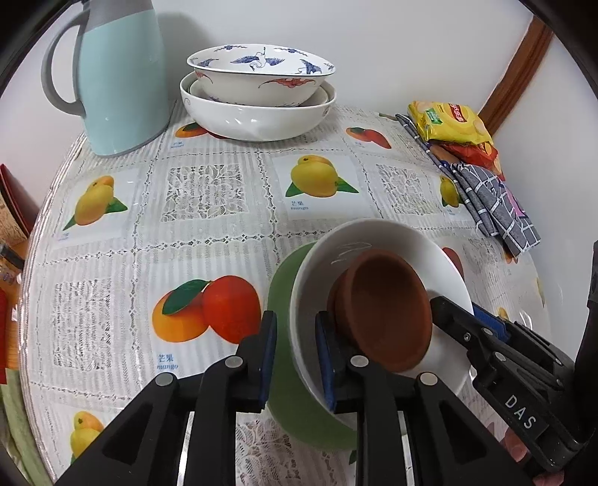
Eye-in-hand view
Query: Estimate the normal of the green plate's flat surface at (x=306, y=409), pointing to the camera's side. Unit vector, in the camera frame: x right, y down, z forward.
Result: (0.18, -0.44, -0.88)
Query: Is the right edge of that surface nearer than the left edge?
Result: no
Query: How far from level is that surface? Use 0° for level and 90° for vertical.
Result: 5°
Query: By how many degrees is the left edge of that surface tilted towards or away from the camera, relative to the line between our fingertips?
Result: 9° towards
